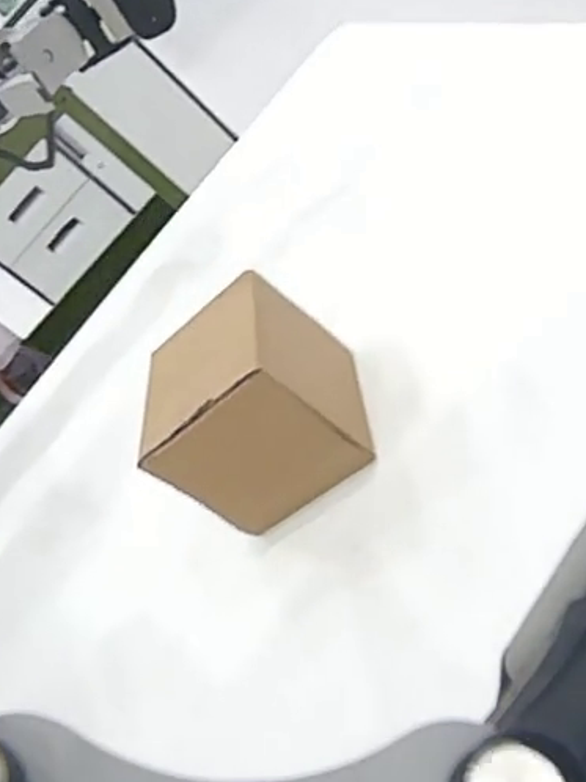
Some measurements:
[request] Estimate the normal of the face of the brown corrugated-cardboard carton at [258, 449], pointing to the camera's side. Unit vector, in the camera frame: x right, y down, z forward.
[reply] x=0.07, y=0.61, z=-0.79
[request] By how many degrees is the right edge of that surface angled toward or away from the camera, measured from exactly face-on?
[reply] 2 degrees away.
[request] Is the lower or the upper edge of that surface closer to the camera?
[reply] Upper.
